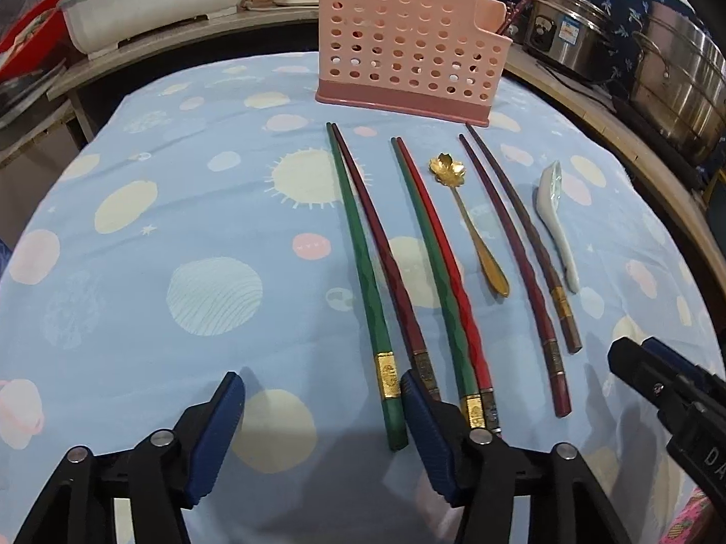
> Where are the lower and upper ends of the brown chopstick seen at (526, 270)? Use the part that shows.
(563, 416) and (460, 134)
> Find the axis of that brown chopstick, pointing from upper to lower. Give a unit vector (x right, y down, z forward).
[0.03, 0.79, -0.61]
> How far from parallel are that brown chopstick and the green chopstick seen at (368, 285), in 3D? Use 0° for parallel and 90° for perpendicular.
8 degrees
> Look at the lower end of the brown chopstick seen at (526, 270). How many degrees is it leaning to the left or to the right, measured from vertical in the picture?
20 degrees to the right
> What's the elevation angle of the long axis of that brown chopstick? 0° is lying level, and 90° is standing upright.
1 degree
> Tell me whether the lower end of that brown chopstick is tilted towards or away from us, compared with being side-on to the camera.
Towards us
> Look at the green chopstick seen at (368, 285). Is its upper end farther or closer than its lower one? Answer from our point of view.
Farther
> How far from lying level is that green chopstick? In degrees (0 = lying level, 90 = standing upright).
1 degree
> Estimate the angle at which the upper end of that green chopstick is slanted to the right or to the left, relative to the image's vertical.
12 degrees to the left
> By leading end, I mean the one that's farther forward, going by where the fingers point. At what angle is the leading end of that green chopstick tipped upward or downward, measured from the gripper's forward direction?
42 degrees upward
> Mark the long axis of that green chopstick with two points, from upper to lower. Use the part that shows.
(328, 122) and (399, 450)
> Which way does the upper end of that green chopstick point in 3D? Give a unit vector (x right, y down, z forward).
[-0.17, -0.80, 0.58]
